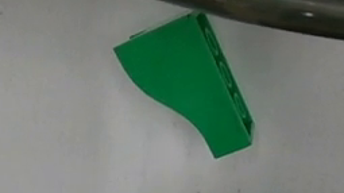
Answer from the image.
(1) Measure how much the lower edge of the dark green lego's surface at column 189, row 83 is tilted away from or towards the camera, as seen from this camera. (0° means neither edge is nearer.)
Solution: Away by 13 degrees.
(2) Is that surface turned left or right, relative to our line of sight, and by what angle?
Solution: Left by 8 degrees.
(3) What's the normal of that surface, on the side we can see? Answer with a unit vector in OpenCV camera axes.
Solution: (-0.16, 0.25, -0.95)
